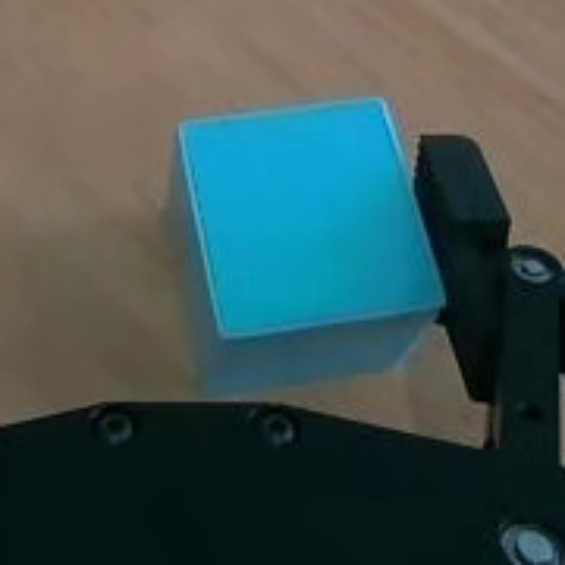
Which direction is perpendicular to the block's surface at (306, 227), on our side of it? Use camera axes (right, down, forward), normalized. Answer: [0.12, -0.35, -0.93]
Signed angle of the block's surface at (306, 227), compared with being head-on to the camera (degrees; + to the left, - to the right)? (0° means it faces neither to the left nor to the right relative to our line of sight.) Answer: -9
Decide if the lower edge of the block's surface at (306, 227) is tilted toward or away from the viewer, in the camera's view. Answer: Toward the viewer
